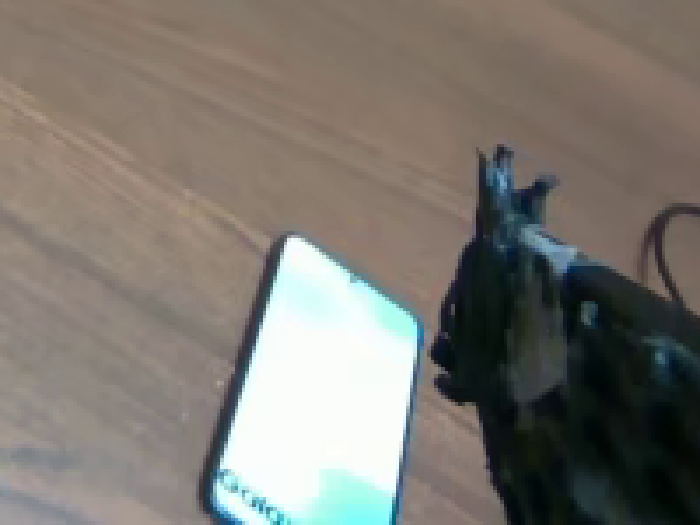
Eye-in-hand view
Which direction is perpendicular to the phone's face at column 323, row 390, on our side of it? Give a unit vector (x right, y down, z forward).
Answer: [0.57, -0.51, -0.64]
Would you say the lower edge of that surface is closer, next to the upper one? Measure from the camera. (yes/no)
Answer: Yes
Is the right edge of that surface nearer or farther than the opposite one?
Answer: Farther
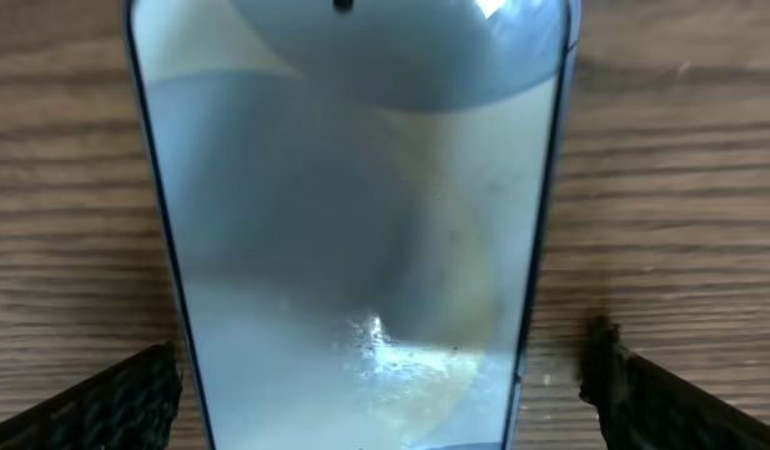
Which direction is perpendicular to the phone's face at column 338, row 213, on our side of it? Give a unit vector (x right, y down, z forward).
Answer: [0.03, 0.36, -0.93]
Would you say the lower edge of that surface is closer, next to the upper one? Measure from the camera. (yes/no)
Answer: No
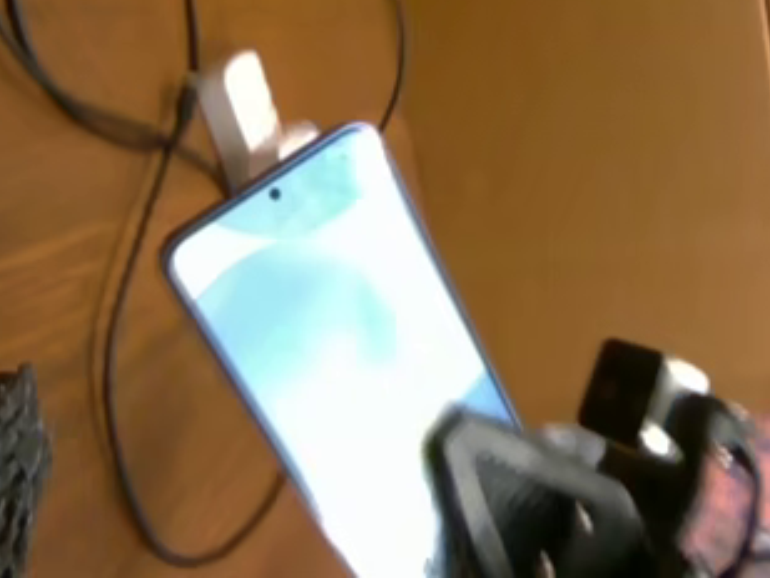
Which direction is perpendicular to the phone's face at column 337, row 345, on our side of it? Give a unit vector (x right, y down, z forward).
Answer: [0.48, 0.21, -0.85]
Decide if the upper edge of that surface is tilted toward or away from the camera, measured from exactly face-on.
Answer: Toward
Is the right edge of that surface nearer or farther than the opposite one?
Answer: Farther
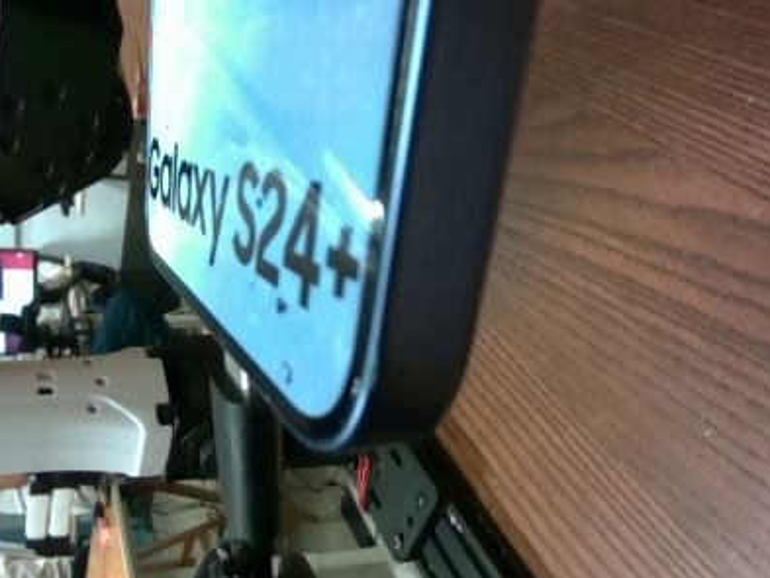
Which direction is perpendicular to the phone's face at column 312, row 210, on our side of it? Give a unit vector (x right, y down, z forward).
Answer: [-0.82, -0.05, -0.57]
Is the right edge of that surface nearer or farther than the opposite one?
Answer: Nearer
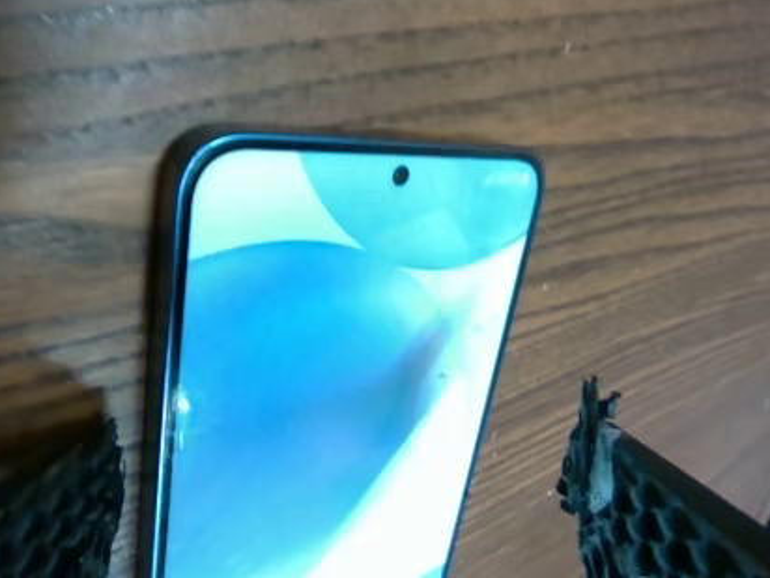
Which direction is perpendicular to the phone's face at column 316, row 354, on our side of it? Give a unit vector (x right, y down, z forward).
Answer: [0.58, 0.37, -0.72]
